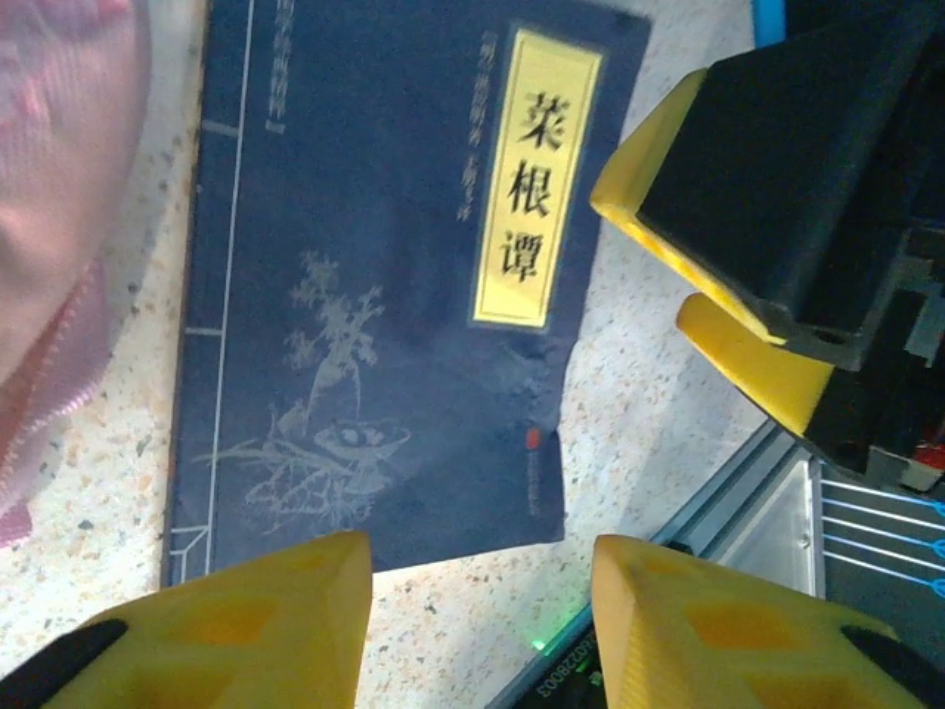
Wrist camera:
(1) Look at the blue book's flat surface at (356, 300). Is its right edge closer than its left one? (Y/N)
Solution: N
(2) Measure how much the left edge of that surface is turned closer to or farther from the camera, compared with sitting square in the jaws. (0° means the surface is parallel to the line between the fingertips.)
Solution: Closer by 36°.
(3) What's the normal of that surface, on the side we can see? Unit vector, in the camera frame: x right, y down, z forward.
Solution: x=0.58, y=0.12, z=-0.81
